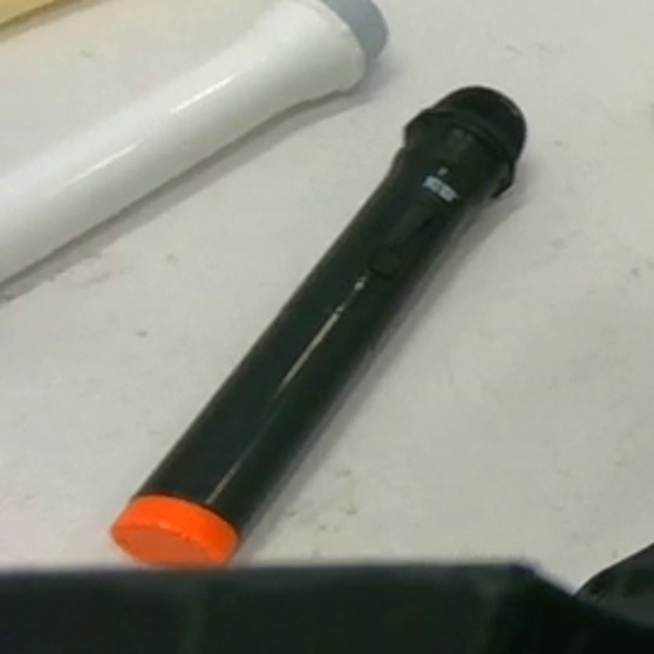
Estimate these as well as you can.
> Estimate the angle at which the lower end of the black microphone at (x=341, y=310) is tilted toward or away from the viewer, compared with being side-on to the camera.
33° toward
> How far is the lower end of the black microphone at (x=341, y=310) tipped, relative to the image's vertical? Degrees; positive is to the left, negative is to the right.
36
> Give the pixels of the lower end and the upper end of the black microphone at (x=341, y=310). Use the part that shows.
(x=156, y=566) and (x=498, y=92)
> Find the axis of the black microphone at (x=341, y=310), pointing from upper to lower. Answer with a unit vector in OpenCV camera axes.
[-0.44, 0.74, -0.51]
